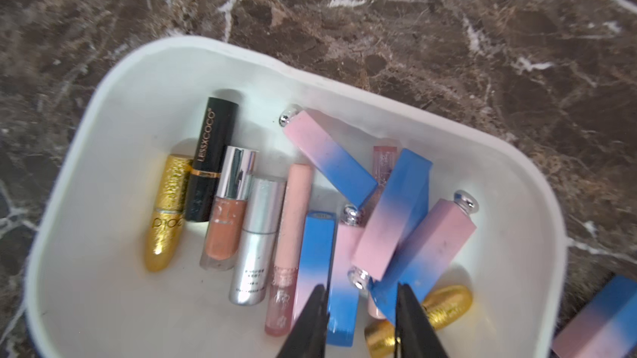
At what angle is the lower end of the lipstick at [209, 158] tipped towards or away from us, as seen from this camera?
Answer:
away by 8 degrees
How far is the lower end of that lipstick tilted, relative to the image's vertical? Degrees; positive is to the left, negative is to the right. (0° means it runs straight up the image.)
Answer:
13
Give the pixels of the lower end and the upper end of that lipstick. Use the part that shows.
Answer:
[194, 221] and [223, 99]
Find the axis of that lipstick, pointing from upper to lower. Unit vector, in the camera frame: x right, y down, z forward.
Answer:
(-0.21, 0.97, 0.13)
